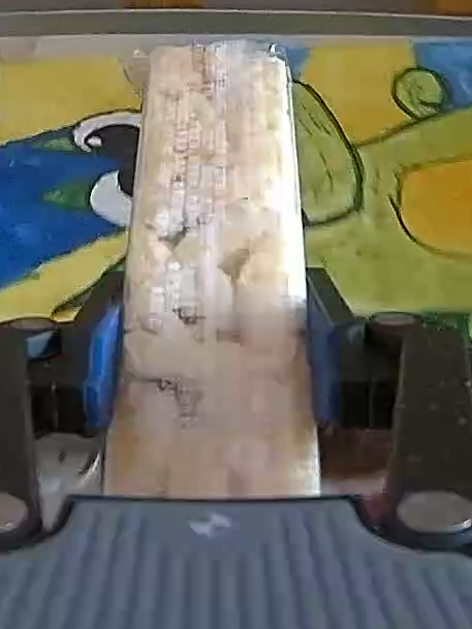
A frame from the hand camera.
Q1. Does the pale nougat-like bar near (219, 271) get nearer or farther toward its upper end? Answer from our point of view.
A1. farther

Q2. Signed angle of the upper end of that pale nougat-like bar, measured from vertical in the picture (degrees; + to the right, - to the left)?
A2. 2

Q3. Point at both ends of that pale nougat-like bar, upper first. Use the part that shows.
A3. (228, 40) and (209, 500)

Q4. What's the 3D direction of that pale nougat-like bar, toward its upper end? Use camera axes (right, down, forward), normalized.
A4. [0.02, -0.84, 0.55]

